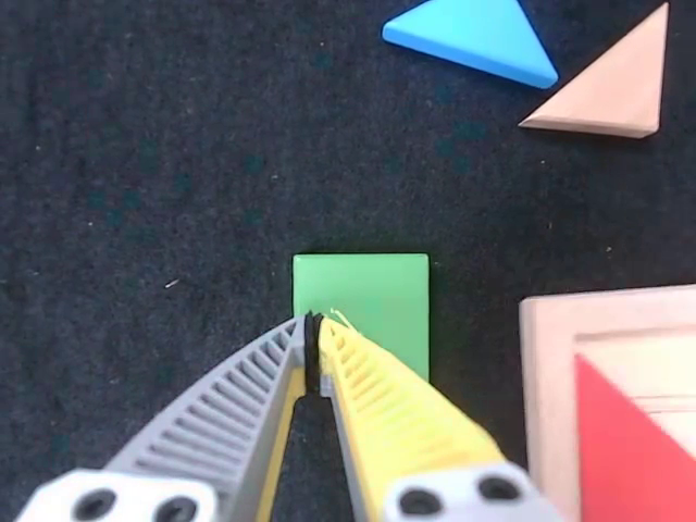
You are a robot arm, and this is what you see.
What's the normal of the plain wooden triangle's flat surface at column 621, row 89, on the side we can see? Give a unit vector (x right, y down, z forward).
(0.01, 0.02, -1.00)
